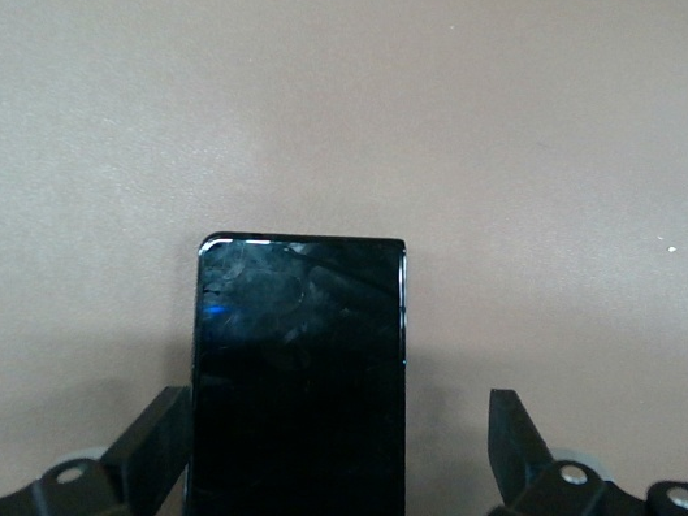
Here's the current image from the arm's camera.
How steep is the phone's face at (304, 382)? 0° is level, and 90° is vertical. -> 7°
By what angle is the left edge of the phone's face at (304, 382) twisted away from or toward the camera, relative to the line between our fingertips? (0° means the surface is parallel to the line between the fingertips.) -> 9° toward
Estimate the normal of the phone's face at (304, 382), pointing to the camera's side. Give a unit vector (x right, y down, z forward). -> x=0.10, y=-0.02, z=-0.99
